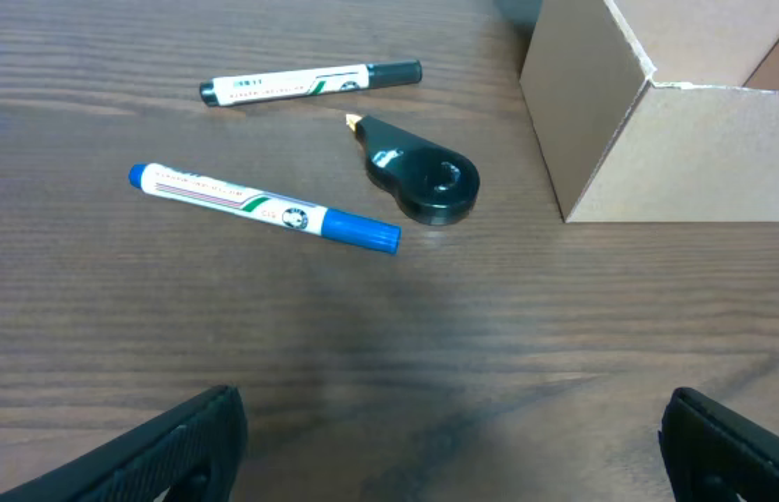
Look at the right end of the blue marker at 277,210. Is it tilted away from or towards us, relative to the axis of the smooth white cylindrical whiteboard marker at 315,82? towards
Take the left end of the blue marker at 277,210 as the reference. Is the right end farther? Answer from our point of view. no
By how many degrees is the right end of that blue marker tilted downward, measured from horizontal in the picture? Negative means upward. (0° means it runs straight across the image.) 14
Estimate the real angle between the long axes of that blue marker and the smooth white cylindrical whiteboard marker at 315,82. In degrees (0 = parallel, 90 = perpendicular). 32 degrees
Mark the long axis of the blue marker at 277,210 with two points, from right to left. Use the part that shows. 399,241 and 129,173
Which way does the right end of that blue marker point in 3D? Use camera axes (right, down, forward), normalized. [0.96, 0.24, -0.10]
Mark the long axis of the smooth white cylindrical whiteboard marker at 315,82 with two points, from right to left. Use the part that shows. 421,71 and 199,94
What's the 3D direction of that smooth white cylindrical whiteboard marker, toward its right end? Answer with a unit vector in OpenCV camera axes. [0.95, -0.22, 0.20]
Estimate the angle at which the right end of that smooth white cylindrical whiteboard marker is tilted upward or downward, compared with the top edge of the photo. 6 degrees up
